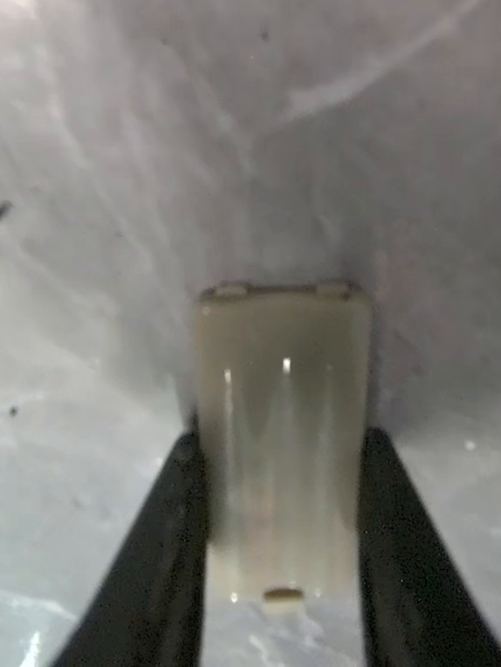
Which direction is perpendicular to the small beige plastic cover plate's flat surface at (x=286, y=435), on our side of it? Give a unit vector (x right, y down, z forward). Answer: (0.01, 0.61, -0.79)
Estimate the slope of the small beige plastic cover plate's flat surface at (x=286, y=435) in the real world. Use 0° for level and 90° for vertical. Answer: 14°.
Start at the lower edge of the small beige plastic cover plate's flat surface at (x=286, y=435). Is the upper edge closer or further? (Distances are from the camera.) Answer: Closer.
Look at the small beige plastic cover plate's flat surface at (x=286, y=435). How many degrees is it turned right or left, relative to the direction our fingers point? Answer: 2° right.
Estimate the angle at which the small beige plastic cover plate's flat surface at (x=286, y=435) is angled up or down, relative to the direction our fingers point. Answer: 8° up.
